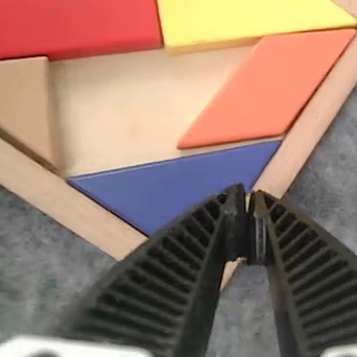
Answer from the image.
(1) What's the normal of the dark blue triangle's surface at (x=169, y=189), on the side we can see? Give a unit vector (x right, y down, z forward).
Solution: x=-0.03, y=-0.10, z=-0.99
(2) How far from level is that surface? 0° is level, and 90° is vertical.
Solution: 3°
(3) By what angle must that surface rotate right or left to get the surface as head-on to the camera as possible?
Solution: turn it 2° right
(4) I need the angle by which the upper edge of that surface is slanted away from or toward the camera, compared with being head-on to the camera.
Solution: 4° away from the camera
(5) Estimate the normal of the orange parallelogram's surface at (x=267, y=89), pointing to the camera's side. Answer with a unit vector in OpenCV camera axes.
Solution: x=-0.02, y=-0.06, z=-1.00
